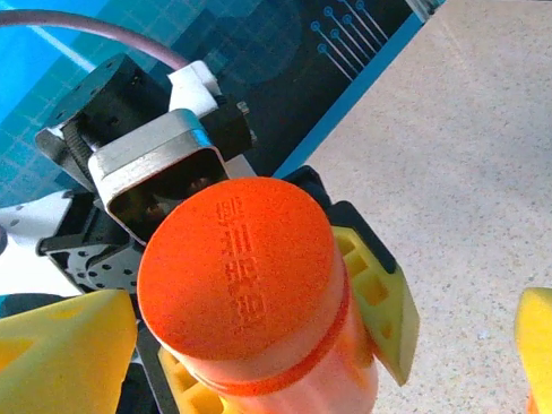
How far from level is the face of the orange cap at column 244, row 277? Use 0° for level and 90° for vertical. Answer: 36°
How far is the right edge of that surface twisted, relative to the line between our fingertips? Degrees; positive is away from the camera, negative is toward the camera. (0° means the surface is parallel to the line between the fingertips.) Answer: -4
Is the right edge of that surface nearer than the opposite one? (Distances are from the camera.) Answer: yes
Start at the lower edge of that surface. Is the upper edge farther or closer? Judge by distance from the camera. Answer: farther
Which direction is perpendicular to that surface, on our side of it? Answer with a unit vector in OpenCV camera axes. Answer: (-0.16, -0.52, -0.84)
